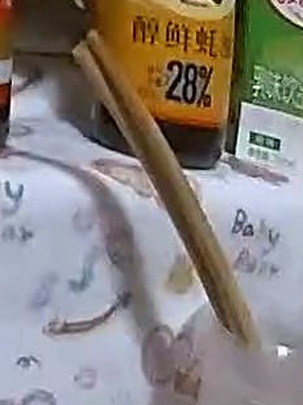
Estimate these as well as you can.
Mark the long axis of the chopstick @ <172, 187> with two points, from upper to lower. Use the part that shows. <79, 36> and <248, 347>
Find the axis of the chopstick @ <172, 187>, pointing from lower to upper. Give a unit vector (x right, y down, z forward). (-0.46, -0.79, -0.41)
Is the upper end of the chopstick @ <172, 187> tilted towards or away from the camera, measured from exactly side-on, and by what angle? towards by 25 degrees
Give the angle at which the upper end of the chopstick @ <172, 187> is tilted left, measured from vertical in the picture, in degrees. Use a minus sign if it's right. 29
